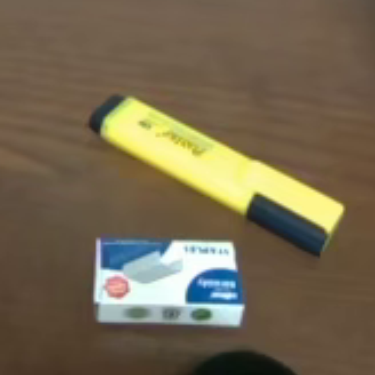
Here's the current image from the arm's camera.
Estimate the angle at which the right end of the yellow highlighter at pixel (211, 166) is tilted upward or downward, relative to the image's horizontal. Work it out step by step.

Ends: right (333, 231); left (97, 106)
Result: Down by 28°

